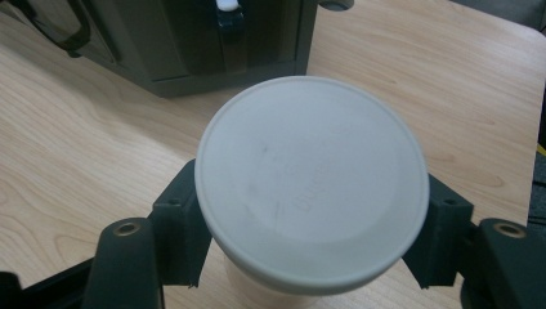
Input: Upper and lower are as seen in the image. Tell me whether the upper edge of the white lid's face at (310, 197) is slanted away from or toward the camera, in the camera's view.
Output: Away from the camera
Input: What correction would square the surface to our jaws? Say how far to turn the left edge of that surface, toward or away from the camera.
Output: Turn it away from the camera by 1°
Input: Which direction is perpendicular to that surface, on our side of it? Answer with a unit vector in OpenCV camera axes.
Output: [0.03, -0.51, -0.86]
